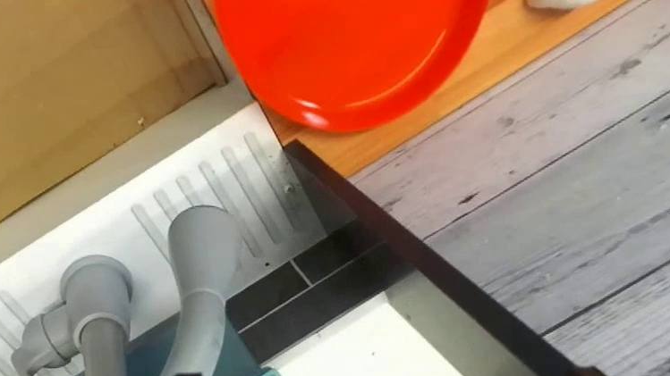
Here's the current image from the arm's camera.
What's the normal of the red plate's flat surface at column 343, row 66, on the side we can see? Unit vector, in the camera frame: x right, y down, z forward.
(0.32, 0.29, -0.90)

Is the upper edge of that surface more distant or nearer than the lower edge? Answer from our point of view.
nearer

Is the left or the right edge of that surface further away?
right

